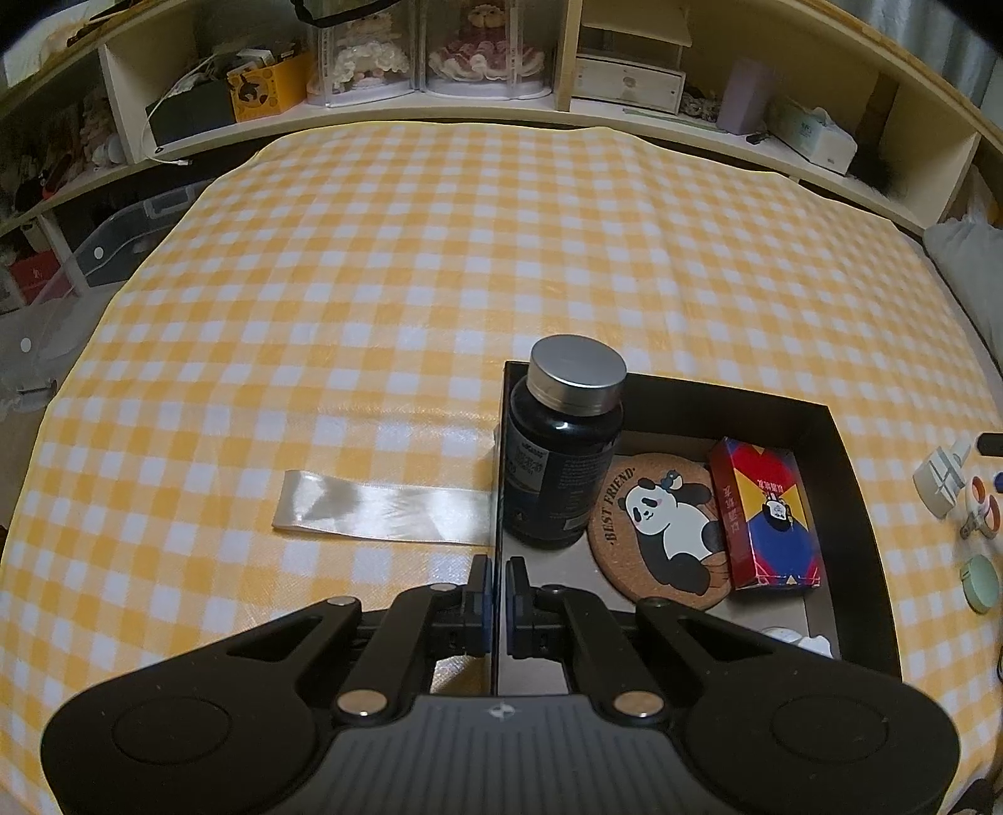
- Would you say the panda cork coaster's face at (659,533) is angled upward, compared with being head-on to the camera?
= Yes.
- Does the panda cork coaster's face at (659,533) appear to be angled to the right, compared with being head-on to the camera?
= Yes.
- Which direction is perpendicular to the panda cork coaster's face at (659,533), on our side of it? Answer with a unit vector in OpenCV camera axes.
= [0.09, -0.63, -0.77]
